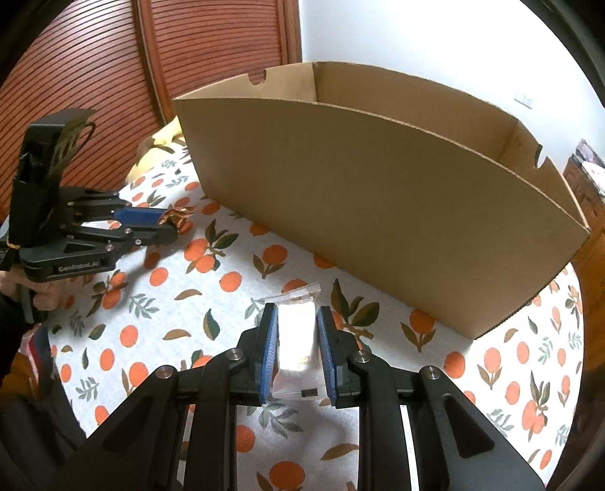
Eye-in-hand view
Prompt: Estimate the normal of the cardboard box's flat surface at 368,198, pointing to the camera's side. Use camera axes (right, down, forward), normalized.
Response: [-0.58, 0.66, -0.47]

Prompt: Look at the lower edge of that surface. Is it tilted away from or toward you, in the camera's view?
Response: away

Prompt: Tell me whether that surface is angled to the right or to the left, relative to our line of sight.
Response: left

